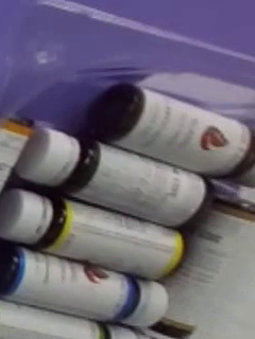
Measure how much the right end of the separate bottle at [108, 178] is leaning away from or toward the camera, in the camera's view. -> 33° away
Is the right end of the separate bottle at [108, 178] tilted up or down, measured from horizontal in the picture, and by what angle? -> 19° down
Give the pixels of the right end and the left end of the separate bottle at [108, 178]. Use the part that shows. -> [200, 209] and [24, 149]
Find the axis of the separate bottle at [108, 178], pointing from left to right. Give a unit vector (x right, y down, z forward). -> x=0.77, y=0.34, z=0.55
